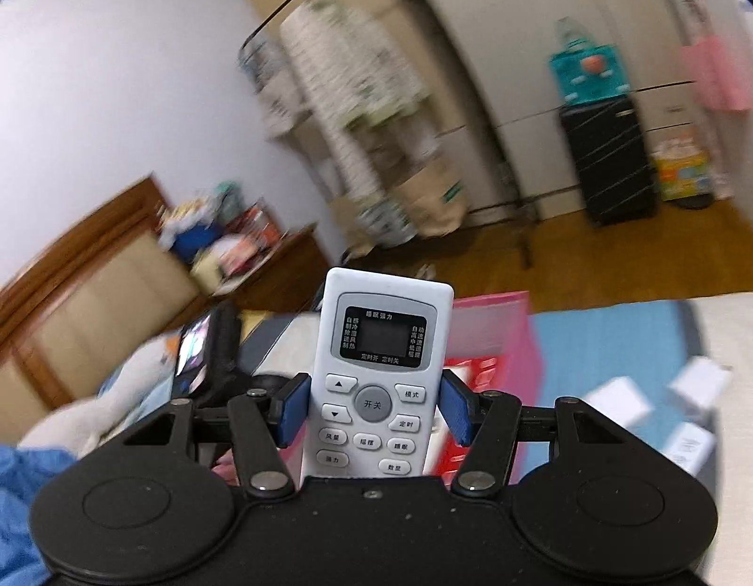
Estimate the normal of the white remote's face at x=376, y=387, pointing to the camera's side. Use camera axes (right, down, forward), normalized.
[-0.05, -0.04, -1.00]
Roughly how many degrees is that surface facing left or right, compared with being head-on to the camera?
3 degrees left.
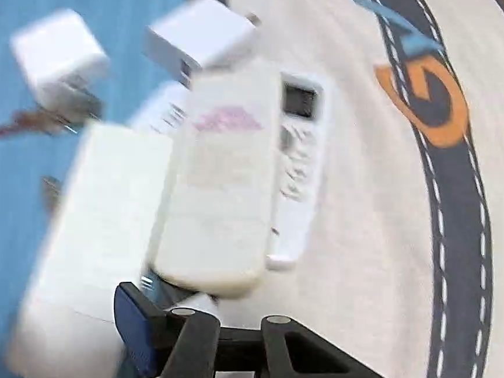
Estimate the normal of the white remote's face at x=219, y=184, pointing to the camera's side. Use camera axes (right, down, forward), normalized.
[-0.21, -0.50, -0.84]
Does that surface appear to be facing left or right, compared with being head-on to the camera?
Left.
